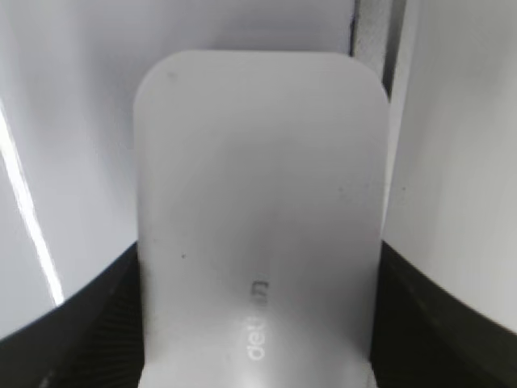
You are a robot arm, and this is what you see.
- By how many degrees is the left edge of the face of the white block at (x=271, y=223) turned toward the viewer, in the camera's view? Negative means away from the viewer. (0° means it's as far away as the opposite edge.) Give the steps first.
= Normal (right, down, forward): x=0.01, y=0.19, z=-0.98
Result: 2
